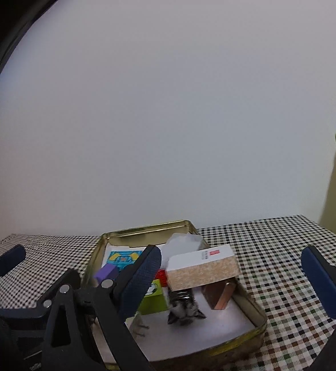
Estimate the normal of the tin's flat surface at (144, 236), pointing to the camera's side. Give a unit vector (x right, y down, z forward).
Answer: (0.11, -0.02, -0.99)
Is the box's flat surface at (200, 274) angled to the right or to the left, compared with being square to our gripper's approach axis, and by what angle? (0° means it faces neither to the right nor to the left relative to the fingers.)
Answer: 9 degrees to the right.
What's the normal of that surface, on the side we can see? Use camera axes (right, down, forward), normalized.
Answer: (-0.20, -0.11, -0.97)
